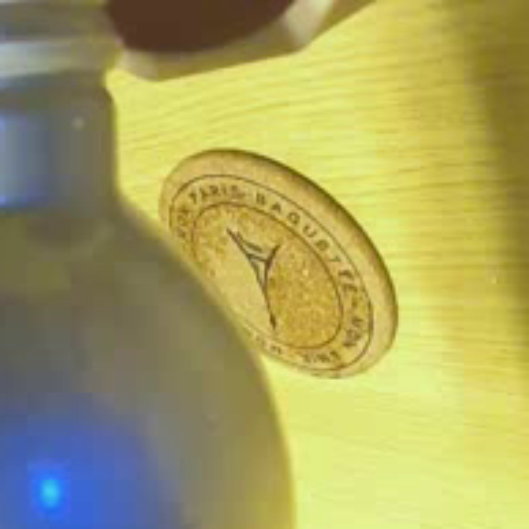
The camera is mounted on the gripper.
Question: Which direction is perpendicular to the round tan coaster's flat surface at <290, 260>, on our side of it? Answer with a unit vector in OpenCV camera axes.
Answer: [-0.57, 0.53, -0.63]

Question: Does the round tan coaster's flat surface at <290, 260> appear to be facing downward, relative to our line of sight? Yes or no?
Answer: yes

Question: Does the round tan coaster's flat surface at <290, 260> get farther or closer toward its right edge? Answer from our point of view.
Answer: closer

